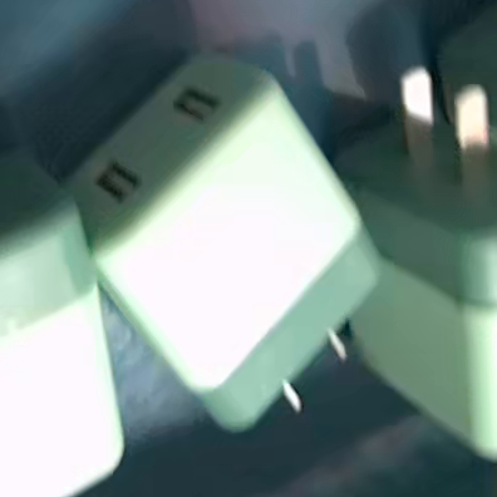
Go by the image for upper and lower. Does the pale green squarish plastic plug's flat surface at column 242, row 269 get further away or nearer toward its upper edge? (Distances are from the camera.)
Nearer.
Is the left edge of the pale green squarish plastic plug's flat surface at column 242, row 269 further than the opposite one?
No.
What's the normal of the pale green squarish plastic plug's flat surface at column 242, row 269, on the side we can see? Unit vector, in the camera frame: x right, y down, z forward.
(0.52, 0.33, -0.78)
